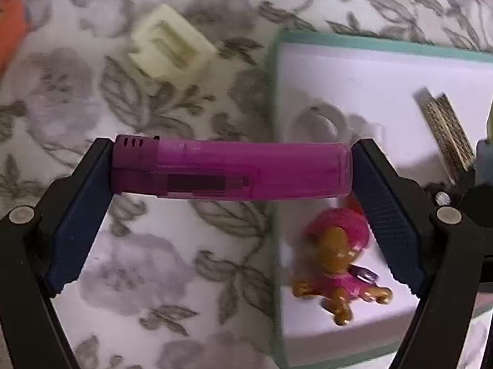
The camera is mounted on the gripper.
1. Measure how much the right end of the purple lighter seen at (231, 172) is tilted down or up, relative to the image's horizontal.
down by 2 degrees
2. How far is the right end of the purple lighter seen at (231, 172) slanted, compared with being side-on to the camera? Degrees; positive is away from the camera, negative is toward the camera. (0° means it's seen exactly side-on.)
4
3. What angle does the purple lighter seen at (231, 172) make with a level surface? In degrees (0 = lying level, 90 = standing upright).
7 degrees
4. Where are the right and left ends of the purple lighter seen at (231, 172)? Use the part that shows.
(351, 171) and (111, 163)
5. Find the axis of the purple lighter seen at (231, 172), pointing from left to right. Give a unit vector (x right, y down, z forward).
x=0.99, y=0.02, z=0.10
